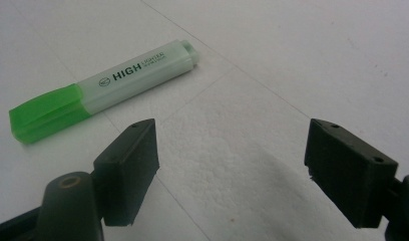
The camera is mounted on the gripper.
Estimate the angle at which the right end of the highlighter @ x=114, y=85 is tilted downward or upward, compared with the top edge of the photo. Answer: up by 24°
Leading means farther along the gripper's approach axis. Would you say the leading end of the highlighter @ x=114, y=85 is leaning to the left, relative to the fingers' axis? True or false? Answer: false
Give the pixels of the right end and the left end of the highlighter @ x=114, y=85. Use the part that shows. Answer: x=195, y=49 and x=11, y=132
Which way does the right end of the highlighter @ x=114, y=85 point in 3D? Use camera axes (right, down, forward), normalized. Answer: x=0.84, y=-0.48, z=0.25
